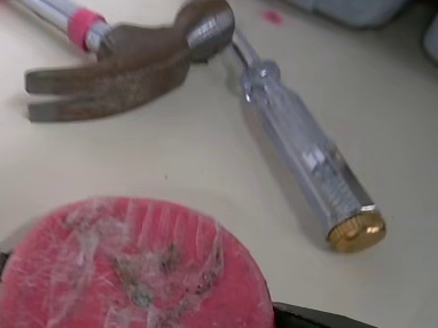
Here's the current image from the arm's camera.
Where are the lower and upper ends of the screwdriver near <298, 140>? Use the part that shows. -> <368, 246> and <229, 35>
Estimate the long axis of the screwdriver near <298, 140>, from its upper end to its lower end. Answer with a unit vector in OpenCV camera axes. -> x=0.35, y=0.69, z=-0.63
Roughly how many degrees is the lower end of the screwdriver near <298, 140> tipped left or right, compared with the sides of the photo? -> right by 33 degrees
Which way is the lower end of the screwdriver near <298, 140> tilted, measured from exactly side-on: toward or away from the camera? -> toward
